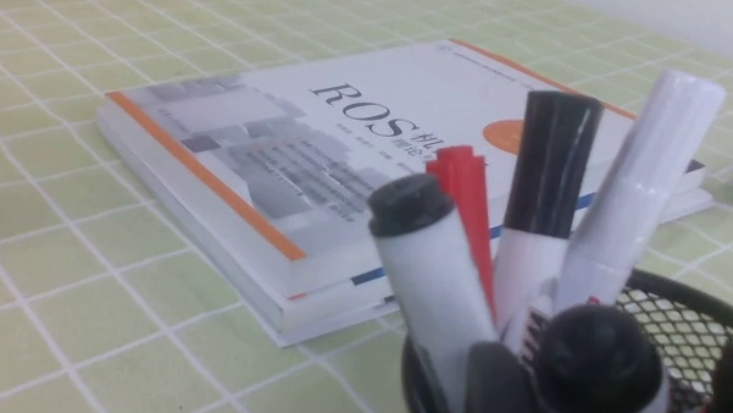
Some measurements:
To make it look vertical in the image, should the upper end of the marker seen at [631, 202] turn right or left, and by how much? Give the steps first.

Ends: upper [694, 75]; lower [572, 319]
Result: turn it left by 27 degrees

